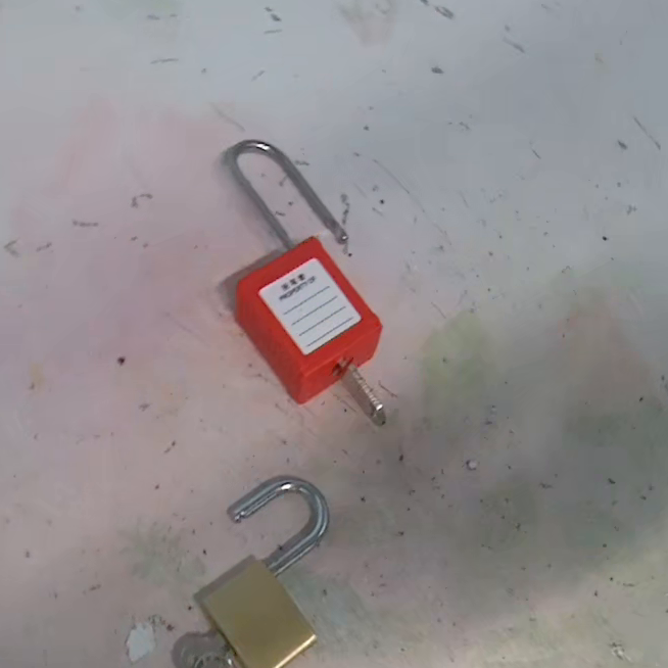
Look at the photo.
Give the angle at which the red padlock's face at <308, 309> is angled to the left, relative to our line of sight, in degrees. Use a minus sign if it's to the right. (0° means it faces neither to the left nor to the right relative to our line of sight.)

-8

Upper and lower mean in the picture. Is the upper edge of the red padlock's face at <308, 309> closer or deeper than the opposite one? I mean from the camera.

deeper

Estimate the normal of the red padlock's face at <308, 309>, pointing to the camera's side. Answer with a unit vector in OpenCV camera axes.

x=0.14, y=-0.55, z=-0.82

